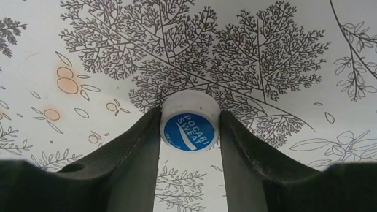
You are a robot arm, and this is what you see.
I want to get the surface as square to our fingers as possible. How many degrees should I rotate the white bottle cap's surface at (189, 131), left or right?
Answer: Turn it 1° right
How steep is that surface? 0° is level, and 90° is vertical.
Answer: 4°
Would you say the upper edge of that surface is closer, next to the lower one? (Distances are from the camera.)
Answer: Yep
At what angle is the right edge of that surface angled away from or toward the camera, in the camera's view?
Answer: 2° toward
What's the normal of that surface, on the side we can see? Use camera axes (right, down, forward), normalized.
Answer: [-0.03, 0.57, -0.82]
